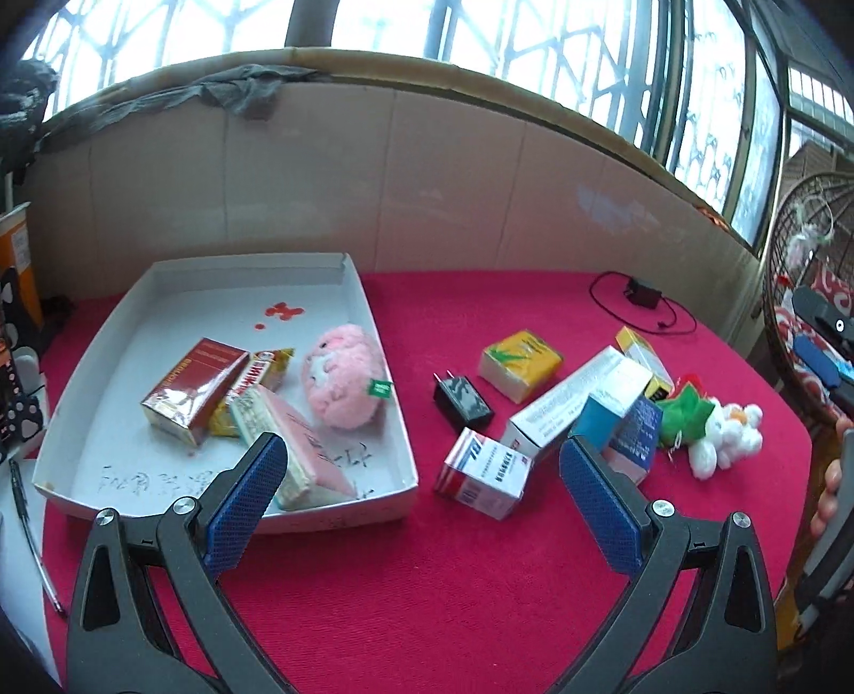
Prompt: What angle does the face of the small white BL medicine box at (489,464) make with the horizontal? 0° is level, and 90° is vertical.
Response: 0 degrees.

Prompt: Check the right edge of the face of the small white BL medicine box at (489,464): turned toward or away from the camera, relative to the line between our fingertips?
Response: Away from the camera.

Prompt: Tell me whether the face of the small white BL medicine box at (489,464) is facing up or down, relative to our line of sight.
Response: Up.

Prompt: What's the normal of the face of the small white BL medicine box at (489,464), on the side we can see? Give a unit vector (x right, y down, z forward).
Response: [0.17, -0.79, -0.59]

